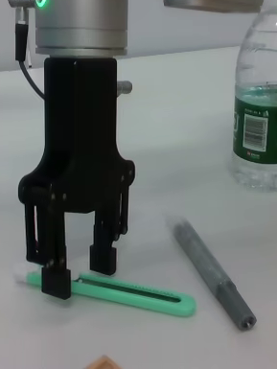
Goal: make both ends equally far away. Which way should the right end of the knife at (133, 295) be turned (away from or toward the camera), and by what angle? turn it 15° away from the camera
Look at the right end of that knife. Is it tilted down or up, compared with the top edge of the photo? down
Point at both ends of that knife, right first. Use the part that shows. (196, 309) and (71, 281)
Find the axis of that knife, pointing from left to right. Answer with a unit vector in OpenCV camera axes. (0.95, 0.16, -0.27)
